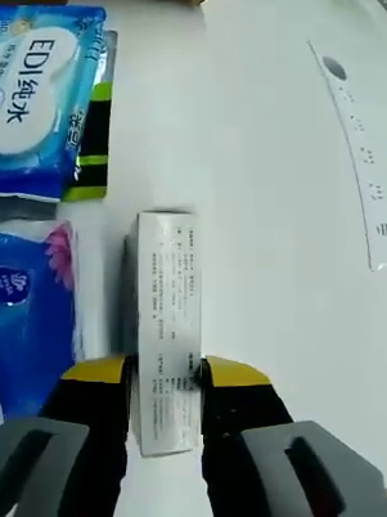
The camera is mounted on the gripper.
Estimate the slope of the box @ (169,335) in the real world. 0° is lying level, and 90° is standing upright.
4°.
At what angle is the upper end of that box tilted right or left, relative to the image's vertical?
0°.
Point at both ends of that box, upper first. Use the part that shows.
(168,212) and (169,455)
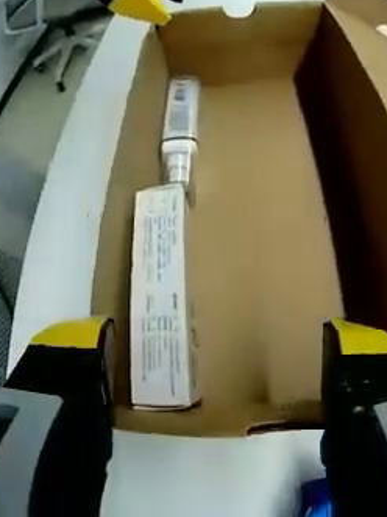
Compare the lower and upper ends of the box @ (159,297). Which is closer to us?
The lower end.
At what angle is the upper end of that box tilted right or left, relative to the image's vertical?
2° left.
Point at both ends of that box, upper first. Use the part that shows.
(158,184) and (166,408)
